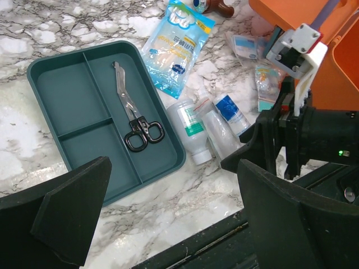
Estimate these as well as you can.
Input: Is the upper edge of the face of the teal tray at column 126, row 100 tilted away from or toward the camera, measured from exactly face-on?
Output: away
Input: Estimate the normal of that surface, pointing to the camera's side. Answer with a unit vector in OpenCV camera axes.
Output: [0.31, -0.20, -0.93]
